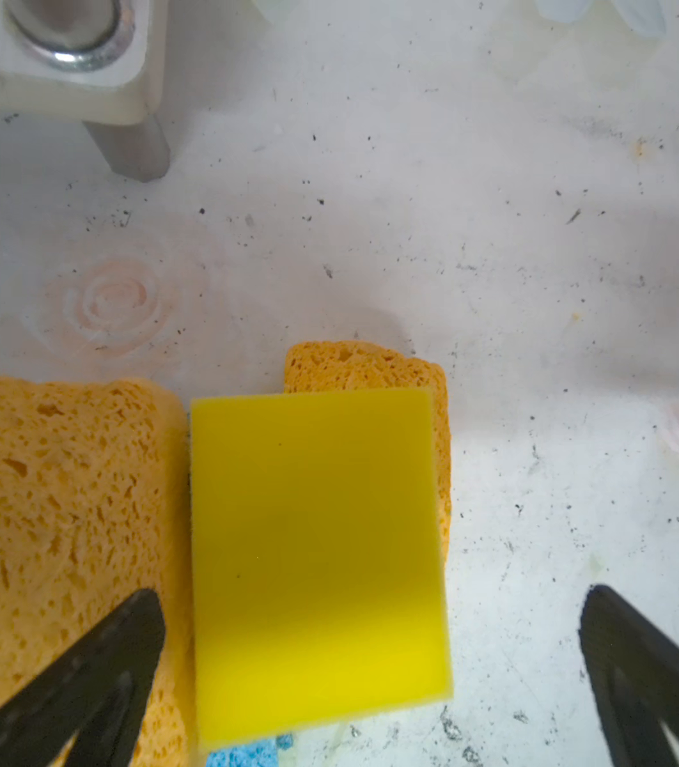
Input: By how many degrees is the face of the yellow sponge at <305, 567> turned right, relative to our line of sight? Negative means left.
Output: 5
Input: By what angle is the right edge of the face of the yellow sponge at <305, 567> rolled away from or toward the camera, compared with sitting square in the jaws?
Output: 12° away.
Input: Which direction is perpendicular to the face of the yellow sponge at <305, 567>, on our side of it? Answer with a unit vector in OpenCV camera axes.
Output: (0.14, -0.07, -0.99)
